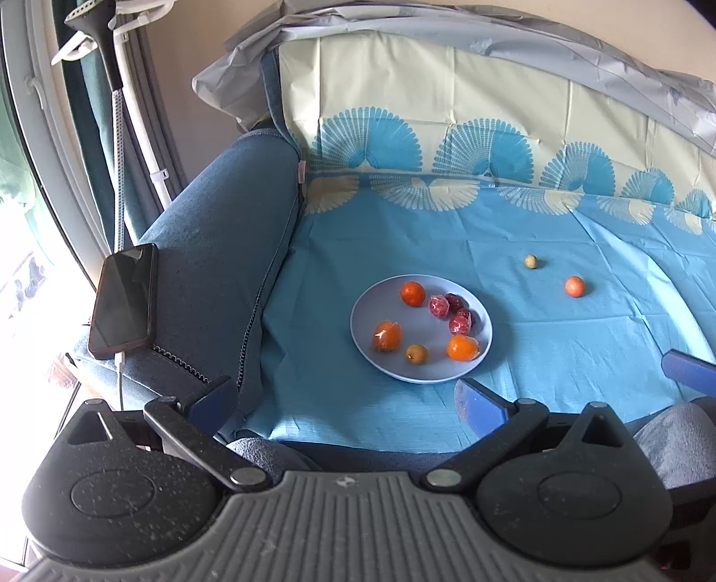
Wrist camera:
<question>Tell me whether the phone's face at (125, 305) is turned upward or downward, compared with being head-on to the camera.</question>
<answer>Upward.</answer>
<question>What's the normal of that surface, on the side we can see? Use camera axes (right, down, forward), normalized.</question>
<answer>(0.13, -0.71, -0.69)</answer>
